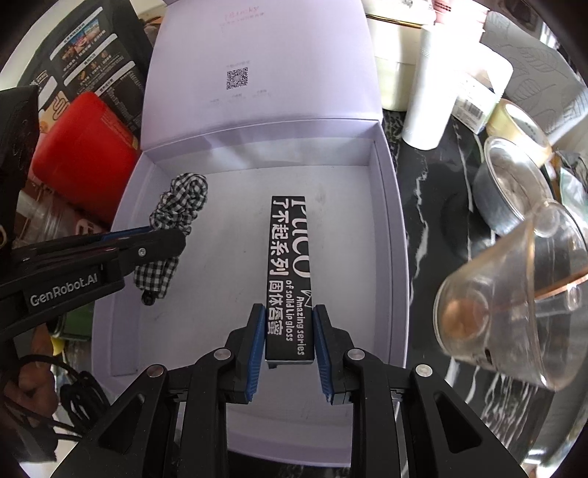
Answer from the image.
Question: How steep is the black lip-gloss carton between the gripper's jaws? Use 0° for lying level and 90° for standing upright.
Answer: 15°

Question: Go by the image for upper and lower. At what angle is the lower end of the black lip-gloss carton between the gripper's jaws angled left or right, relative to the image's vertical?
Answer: 0°

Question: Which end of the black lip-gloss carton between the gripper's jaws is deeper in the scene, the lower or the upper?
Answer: Upper

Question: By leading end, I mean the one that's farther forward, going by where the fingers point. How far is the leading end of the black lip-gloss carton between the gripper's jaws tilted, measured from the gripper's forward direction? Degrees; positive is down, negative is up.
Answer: -42

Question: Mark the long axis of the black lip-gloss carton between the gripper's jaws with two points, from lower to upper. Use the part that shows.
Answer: [288, 366] and [289, 195]

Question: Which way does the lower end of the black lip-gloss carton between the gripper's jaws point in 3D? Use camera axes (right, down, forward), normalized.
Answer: x=0.01, y=0.81, z=-0.59

